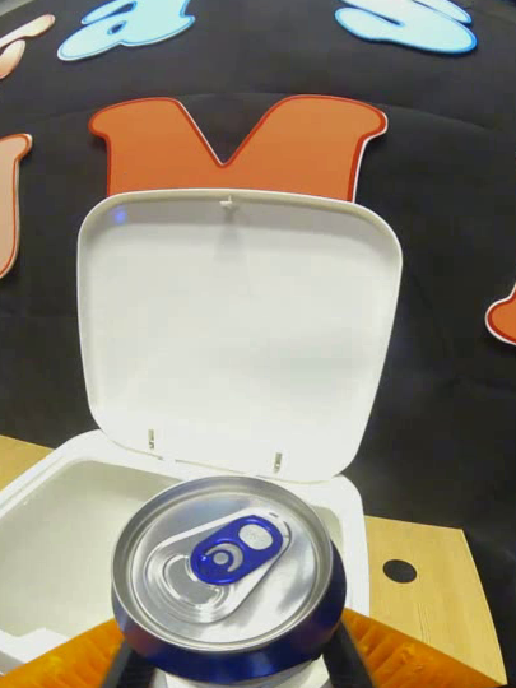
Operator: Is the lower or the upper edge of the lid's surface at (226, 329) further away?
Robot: the lower edge
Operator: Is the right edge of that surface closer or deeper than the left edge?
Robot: closer
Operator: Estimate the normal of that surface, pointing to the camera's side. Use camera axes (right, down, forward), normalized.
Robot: x=-0.22, y=0.24, z=-0.94
